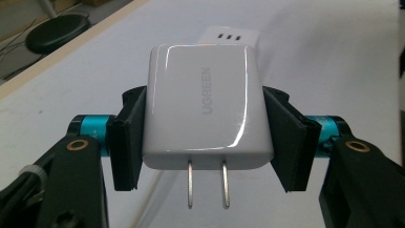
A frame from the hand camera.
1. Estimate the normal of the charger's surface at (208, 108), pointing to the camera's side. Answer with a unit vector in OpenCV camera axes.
[0.03, -0.45, -0.89]
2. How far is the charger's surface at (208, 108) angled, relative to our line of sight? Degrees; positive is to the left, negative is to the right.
-4
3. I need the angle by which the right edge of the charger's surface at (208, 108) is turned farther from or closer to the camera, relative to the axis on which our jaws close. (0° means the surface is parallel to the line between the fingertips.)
closer by 2°
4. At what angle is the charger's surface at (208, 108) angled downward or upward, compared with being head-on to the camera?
up by 28°
